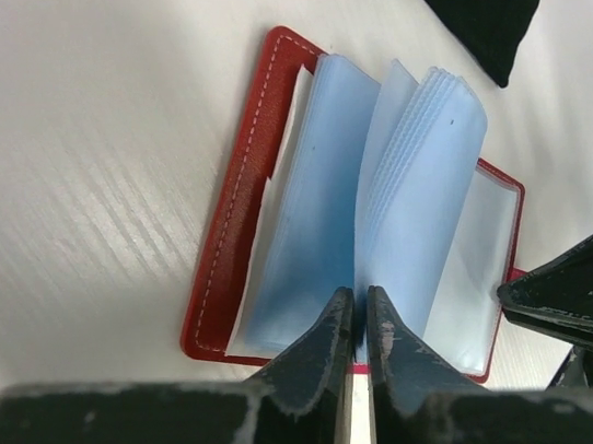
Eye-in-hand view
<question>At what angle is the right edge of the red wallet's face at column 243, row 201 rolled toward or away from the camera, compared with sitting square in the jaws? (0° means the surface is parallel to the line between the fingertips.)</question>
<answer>32 degrees away from the camera</answer>
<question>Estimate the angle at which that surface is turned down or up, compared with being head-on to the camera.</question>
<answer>3 degrees up</answer>
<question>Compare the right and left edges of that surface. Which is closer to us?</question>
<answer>the left edge</answer>
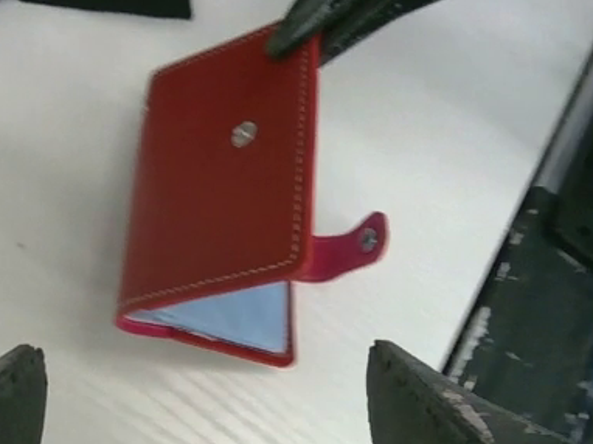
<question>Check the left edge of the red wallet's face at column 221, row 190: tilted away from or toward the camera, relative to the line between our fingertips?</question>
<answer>away from the camera</answer>
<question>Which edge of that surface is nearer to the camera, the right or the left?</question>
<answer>the right edge</answer>
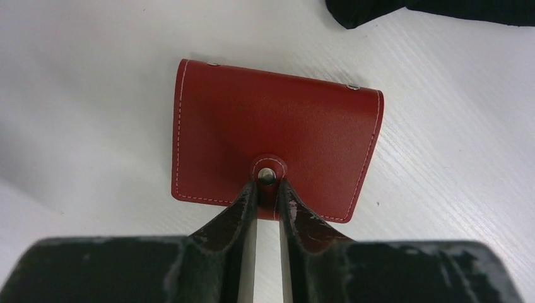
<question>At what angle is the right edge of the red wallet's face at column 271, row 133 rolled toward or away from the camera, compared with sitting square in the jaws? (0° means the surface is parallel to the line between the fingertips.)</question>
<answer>2 degrees away from the camera</answer>
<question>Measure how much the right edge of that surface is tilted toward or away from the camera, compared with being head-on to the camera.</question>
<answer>2 degrees away from the camera</answer>
